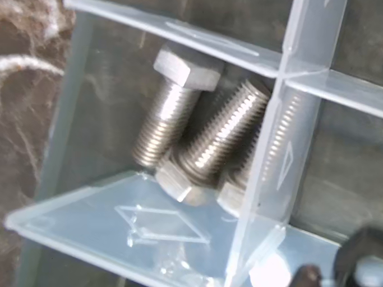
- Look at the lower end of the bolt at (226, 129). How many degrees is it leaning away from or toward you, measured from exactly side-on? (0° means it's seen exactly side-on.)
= Away from me by 18°
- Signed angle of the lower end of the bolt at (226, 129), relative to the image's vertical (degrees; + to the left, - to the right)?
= 40
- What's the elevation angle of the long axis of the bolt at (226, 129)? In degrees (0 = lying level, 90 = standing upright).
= 7°
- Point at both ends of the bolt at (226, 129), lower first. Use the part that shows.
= (185, 178) and (263, 85)
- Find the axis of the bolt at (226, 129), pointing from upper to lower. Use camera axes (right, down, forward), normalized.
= [-0.59, 0.72, 0.36]
